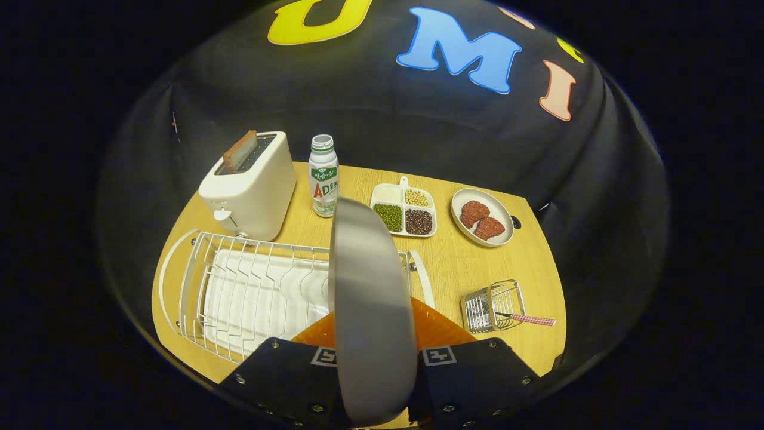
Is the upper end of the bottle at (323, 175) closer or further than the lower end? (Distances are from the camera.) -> closer
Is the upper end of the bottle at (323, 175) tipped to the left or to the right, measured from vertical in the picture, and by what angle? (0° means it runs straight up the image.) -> left by 3°
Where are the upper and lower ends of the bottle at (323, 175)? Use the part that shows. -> (322, 134) and (326, 217)
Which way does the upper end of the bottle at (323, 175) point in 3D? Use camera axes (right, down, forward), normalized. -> x=0.13, y=-0.72, z=-0.68
